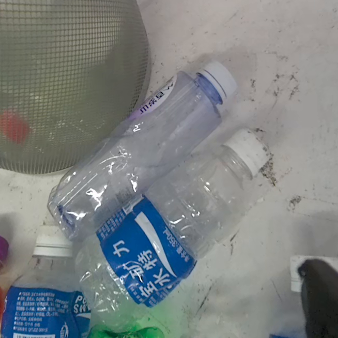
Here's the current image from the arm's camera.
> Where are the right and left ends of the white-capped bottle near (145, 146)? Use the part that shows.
(228, 70) and (59, 225)
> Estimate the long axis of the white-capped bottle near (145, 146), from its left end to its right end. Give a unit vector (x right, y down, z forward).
[0.76, -0.65, 0.00]
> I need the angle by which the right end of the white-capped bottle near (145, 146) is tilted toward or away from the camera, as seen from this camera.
Toward by 1 degree.
